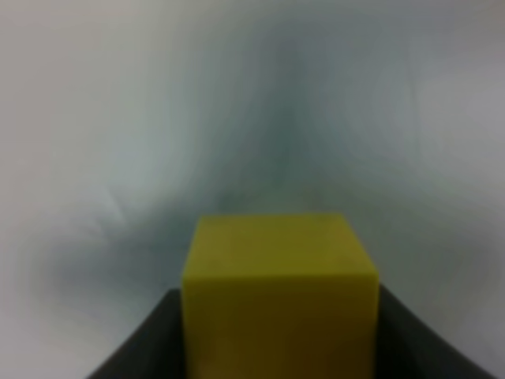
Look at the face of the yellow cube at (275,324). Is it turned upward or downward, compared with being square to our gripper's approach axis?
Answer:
up
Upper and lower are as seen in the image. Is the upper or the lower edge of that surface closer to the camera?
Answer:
upper
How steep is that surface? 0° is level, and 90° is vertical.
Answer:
6 degrees
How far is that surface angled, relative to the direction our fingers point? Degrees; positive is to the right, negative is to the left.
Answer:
2
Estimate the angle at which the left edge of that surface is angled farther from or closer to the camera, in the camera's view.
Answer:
closer by 5 degrees
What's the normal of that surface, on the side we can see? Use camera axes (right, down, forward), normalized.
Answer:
x=0.04, y=0.18, z=-0.98
